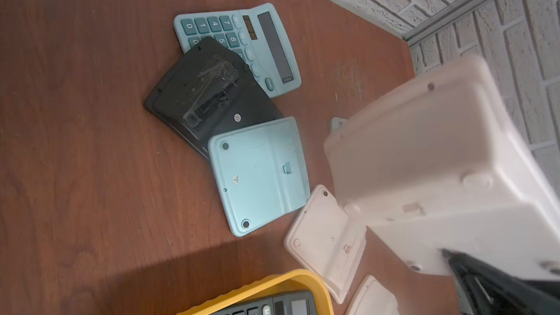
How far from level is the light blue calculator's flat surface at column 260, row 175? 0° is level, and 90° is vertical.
14 deg

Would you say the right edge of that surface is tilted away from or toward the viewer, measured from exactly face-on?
away from the viewer

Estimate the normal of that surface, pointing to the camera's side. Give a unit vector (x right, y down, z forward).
x=0.48, y=-0.02, z=-0.88

